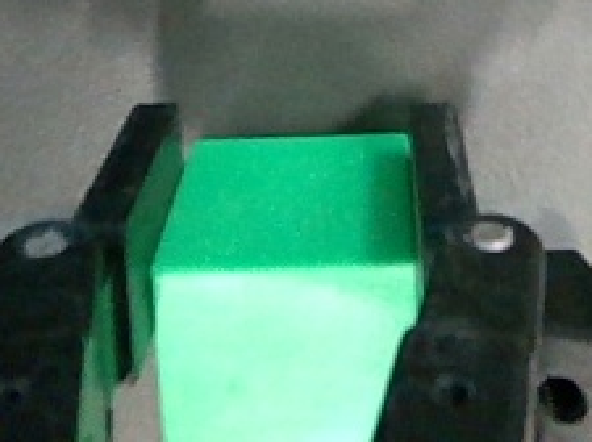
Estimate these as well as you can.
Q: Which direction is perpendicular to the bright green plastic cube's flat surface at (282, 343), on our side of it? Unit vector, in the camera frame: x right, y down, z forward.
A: [-0.04, 0.52, -0.85]
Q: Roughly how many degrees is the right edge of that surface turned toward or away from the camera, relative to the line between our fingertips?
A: away by 1 degree
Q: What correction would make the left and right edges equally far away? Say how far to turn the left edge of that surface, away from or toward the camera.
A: turn it toward the camera by 3 degrees
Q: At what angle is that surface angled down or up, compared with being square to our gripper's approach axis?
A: down by 5 degrees
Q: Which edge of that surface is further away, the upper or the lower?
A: lower
